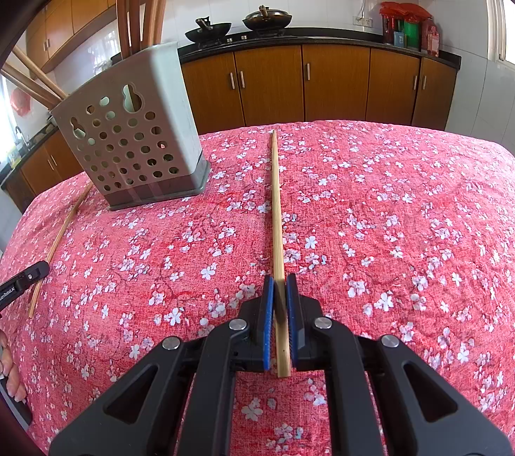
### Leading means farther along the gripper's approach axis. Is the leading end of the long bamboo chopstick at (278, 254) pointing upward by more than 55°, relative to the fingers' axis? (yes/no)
no

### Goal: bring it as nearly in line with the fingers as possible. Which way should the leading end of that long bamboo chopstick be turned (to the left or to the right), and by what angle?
turn it 3° to the right

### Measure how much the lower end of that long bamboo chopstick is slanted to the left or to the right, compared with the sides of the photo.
3° to the right

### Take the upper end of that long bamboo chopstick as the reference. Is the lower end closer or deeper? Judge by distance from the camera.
closer

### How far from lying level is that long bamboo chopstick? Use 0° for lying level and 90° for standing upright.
2°

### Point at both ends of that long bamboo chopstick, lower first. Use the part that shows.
(284, 377) and (273, 129)

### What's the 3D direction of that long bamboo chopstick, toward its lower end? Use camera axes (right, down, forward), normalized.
(-0.02, 0.77, -0.63)

